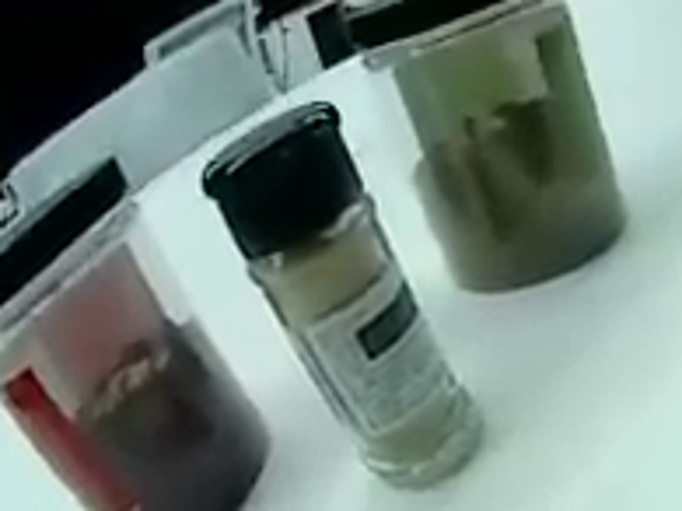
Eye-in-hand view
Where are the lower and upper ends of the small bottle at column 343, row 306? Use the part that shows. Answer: column 443, row 477 and column 257, row 129
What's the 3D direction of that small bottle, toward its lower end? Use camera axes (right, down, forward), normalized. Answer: (0.45, 0.84, 0.30)
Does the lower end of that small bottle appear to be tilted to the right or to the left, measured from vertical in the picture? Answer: to the right
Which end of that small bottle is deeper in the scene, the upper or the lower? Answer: the lower end
